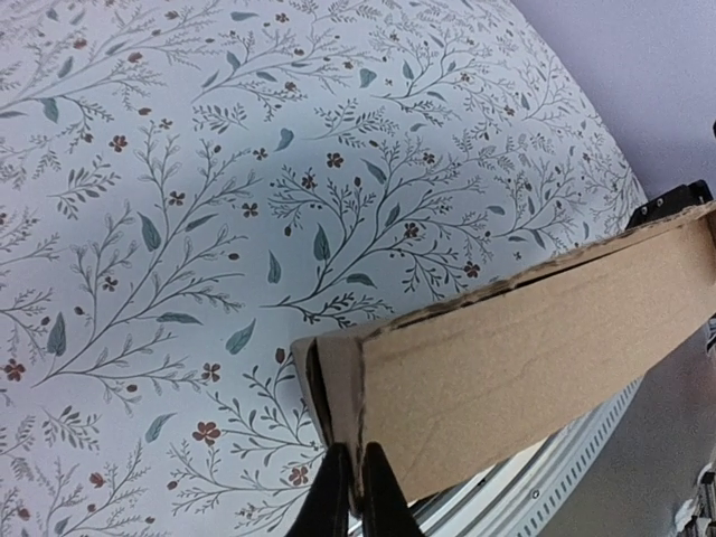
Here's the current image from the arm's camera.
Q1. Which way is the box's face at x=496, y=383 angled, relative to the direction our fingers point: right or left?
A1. right

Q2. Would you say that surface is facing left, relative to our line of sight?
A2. no

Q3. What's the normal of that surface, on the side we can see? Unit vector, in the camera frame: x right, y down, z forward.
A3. (0.27, -0.15, -0.95)

